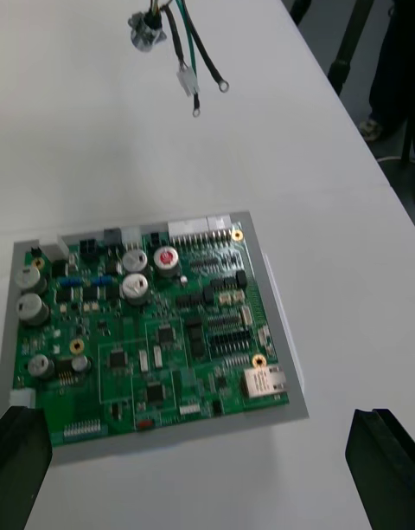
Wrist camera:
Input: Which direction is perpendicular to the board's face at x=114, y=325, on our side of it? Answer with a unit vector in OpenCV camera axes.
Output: x=0.01, y=-0.44, z=-0.90
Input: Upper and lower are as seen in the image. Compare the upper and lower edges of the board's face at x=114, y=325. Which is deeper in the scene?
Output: upper
